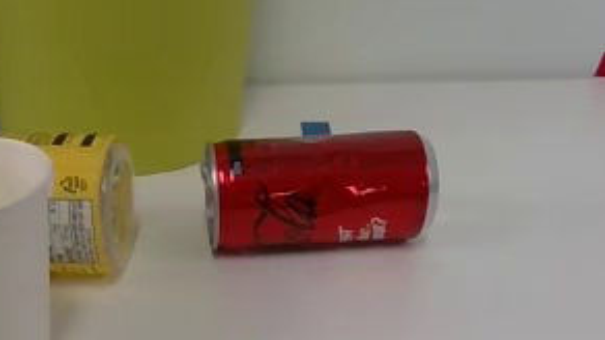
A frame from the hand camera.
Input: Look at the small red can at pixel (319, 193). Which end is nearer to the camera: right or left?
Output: left
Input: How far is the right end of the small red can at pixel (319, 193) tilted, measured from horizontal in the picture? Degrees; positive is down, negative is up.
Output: -4
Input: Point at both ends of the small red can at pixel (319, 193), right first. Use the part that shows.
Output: (438, 184) and (205, 202)
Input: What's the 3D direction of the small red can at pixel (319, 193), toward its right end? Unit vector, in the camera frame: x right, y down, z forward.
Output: x=0.98, y=-0.06, z=0.20
